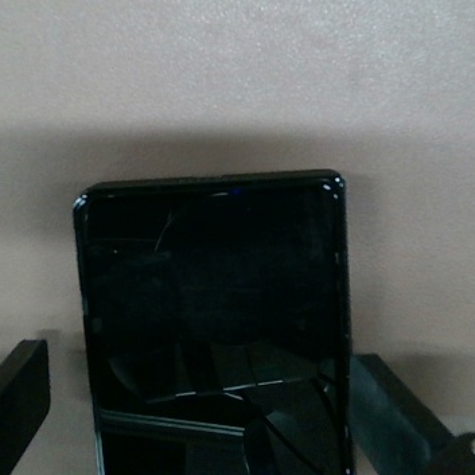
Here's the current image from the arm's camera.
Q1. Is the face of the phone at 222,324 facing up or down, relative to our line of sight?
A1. Down.

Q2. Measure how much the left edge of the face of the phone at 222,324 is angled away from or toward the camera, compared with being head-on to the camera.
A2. Away from the camera by 3°.

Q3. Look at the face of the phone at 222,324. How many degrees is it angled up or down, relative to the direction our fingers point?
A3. Down by 1°.

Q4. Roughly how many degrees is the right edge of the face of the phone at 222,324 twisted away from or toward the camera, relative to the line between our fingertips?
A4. Toward the camera by 1°.

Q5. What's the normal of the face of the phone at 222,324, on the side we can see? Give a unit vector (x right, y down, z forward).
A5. [-0.02, 0.26, -0.97]

